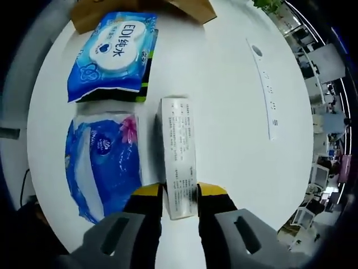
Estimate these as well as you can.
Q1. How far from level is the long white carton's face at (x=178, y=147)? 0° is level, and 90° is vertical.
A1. 4°

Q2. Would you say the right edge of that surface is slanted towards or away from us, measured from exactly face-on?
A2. Away

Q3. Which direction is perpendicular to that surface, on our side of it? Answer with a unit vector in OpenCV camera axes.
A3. x=0.28, y=-0.03, z=-0.96

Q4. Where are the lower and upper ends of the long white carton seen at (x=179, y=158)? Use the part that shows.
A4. (x=182, y=219) and (x=176, y=96)

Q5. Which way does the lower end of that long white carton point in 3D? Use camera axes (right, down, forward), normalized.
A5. x=0.04, y=1.00, z=-0.04

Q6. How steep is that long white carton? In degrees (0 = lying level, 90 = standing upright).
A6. 1°

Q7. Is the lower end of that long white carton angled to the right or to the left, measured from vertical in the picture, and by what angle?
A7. 3° right

